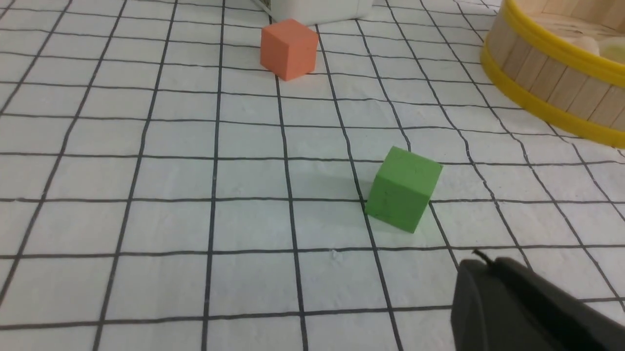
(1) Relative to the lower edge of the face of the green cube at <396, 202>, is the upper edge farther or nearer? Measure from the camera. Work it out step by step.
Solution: Normal (right, down, forward): x=-0.43, y=0.53, z=-0.74
Result: Nearer
